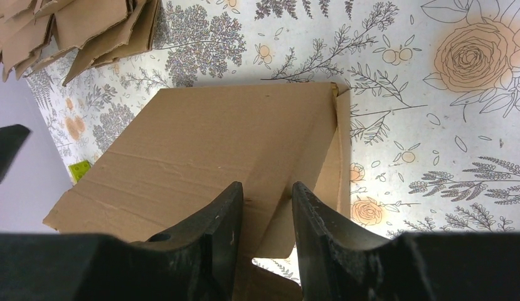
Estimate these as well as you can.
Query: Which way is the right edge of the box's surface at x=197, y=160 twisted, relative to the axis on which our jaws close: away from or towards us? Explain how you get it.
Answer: Normal (right, down, forward): (-0.38, -0.63, -0.68)
Line between the fingertips: (1.00, -0.01, -0.04)
Result: Towards
